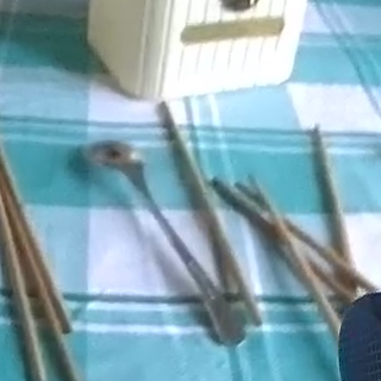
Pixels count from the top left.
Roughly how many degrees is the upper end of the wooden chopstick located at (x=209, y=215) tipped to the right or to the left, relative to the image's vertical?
to the left by 22 degrees
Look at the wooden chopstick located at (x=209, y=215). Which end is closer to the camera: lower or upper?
the lower end
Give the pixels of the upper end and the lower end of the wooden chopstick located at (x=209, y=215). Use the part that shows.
(x=161, y=102) and (x=254, y=328)
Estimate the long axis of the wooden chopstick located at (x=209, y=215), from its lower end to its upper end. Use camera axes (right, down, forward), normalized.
(-0.25, -0.62, 0.74)
